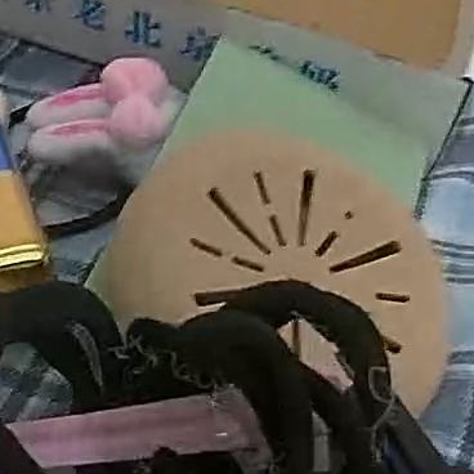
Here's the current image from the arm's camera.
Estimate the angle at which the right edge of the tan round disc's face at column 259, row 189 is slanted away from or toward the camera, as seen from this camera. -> Away from the camera by 17 degrees
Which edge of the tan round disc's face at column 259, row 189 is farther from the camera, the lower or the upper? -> The upper edge
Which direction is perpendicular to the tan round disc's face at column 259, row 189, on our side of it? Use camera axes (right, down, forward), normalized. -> [0.23, -0.43, -0.87]
